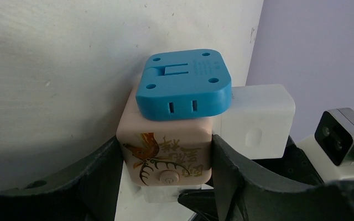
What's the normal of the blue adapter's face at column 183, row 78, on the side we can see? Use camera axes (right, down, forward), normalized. x=-0.09, y=-0.79, z=-0.61
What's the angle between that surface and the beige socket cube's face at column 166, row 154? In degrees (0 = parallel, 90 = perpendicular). 83°
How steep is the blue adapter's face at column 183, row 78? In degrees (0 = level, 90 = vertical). 89°
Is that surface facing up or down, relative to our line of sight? up
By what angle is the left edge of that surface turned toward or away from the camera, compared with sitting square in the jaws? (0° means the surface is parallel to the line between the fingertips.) 6° away from the camera
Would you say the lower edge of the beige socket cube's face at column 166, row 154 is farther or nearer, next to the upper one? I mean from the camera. farther
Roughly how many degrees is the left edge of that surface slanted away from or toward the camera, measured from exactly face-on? 3° away from the camera
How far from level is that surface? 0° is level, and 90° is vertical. 63°
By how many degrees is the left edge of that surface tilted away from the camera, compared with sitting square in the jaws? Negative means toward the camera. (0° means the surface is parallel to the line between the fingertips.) 0
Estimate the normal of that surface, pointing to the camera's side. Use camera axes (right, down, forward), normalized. x=-0.01, y=0.50, z=-0.86
